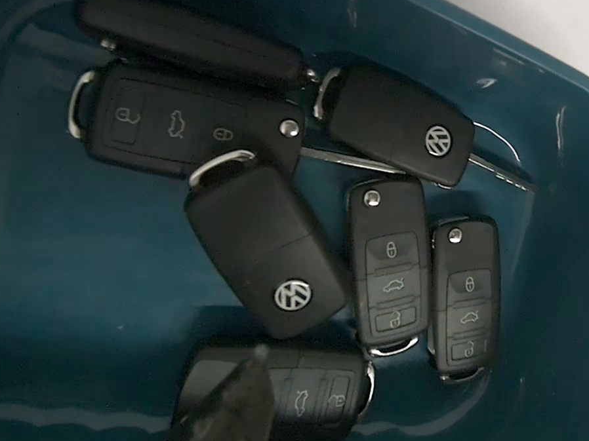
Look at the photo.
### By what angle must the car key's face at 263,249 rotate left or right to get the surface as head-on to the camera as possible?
Turn it right by 3°

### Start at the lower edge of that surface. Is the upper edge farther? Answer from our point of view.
No

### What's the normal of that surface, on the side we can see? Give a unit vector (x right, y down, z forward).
x=0.01, y=0.43, z=-0.90

